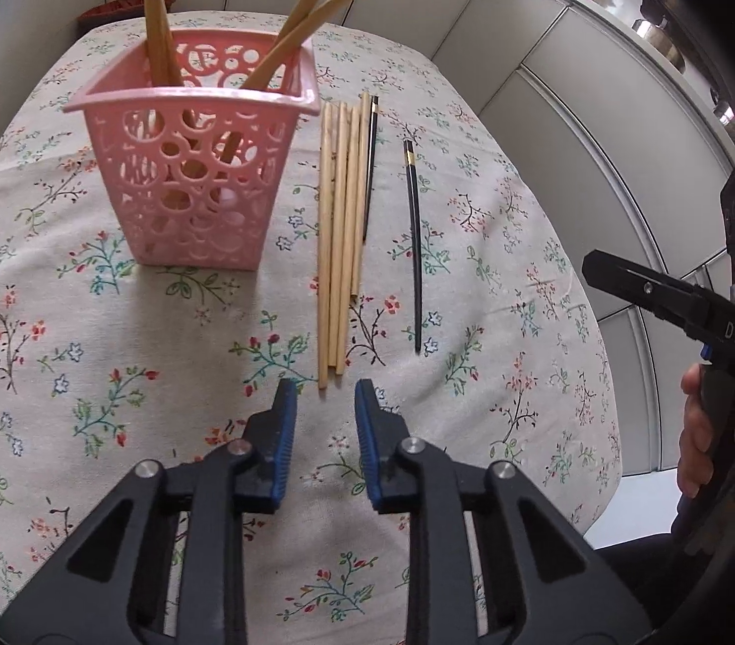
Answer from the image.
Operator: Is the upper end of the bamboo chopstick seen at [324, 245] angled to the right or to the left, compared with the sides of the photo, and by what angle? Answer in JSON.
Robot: {"direction": "right", "degrees": 1}
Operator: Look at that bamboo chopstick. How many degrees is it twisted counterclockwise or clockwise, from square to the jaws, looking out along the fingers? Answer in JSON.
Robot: {"direction": "CW", "degrees": 1}
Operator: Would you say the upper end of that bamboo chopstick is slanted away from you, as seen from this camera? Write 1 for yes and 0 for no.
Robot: 1
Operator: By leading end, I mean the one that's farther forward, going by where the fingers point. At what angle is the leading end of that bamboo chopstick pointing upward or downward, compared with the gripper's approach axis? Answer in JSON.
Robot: {"direction": "up", "degrees": 52}
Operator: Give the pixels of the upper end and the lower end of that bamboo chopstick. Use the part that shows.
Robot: [327, 102] and [322, 389]
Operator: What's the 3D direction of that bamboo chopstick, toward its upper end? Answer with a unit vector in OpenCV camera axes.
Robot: (-0.04, -0.94, 0.35)
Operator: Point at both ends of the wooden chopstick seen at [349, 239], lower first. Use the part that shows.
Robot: [339, 375] and [355, 105]
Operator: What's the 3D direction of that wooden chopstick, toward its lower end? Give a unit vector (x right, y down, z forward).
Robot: (-0.04, 0.93, -0.37)
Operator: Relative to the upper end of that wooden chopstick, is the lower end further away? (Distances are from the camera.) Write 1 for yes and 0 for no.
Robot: 0
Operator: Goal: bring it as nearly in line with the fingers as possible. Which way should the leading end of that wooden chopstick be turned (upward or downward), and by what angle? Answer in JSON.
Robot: {"turn": "down", "degrees": 52}
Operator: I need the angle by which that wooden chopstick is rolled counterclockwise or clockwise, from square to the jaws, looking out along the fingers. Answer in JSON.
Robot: {"direction": "CW", "degrees": 7}
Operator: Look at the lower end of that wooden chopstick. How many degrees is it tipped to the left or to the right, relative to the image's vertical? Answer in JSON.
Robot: {"direction": "left", "degrees": 3}
